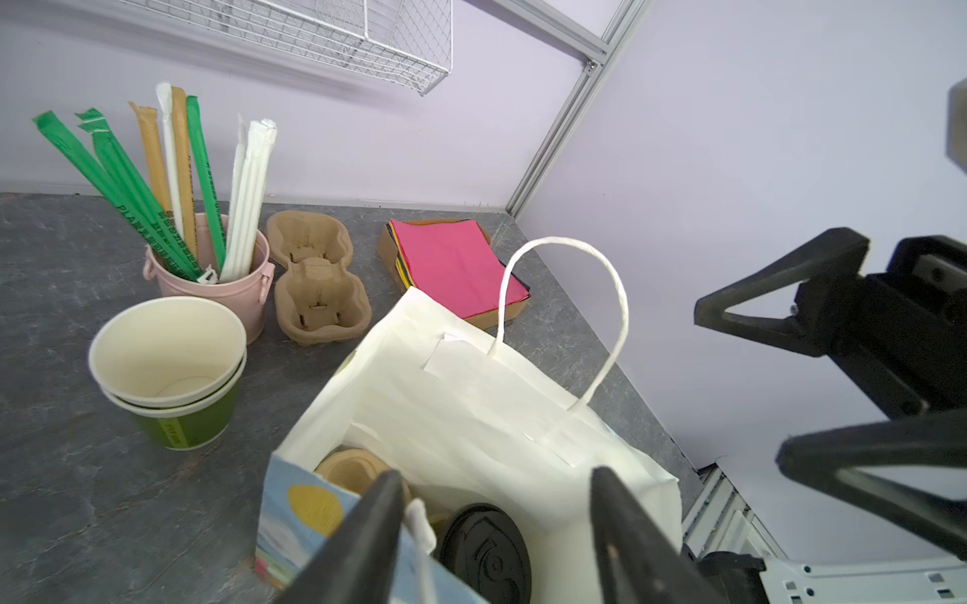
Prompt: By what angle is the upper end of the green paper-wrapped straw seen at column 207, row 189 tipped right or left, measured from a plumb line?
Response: 8 deg left

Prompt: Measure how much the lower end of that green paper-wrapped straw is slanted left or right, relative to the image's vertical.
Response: 12 deg right

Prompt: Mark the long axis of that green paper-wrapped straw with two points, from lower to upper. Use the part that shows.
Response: column 225, row 272 and column 187, row 95

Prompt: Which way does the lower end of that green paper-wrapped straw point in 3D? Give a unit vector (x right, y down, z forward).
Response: x=-0.07, y=0.92, z=0.39

